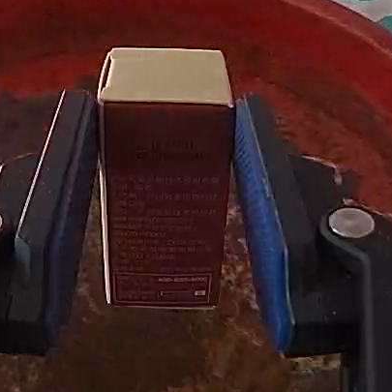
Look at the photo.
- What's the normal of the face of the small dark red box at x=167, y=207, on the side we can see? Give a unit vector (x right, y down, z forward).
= [0.02, 0.65, -0.76]
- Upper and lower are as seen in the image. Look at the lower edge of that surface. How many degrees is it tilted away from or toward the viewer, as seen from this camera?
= 42 deg away
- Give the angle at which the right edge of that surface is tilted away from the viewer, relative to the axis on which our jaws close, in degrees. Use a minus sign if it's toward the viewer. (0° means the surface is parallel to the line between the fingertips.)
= -1
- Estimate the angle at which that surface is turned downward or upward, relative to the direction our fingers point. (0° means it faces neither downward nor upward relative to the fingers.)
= 3 deg down
